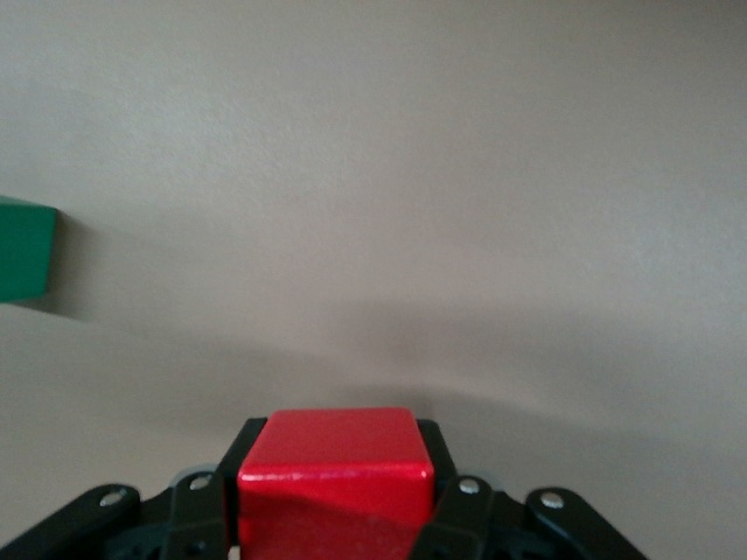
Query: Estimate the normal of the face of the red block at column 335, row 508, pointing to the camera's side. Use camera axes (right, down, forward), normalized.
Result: x=0.02, y=0.15, z=-0.99
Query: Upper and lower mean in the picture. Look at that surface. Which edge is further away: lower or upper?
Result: The lower edge
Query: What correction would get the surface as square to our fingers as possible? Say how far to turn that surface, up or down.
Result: Turn it up by 2°
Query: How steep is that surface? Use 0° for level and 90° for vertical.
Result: 4°
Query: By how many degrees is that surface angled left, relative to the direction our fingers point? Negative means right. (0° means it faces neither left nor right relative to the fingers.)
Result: -1
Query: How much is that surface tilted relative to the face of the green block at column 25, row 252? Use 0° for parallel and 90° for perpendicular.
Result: 85°
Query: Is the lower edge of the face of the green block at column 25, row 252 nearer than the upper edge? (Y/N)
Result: N
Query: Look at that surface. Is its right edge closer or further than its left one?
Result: Further
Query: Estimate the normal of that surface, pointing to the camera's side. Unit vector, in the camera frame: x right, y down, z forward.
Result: x=0.97, y=0.22, z=-0.04
